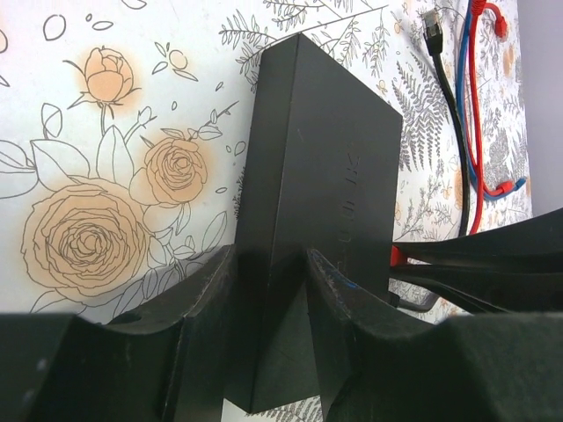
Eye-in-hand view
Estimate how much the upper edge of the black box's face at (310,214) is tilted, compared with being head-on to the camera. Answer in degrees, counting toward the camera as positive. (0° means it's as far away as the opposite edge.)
1
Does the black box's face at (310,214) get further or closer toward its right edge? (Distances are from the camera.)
Further.
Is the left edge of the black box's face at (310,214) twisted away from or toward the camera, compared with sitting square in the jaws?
Toward.
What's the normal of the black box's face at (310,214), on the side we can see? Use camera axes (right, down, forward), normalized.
x=0.69, y=0.01, z=-0.72
